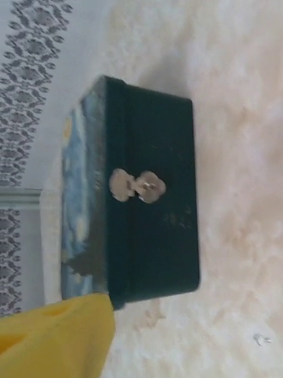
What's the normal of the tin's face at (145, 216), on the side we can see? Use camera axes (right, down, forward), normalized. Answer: (0.41, -0.16, -0.90)
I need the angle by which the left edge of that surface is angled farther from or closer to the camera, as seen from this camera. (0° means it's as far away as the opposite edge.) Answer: closer by 25 degrees
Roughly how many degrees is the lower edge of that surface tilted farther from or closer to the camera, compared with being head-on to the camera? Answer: closer by 6 degrees
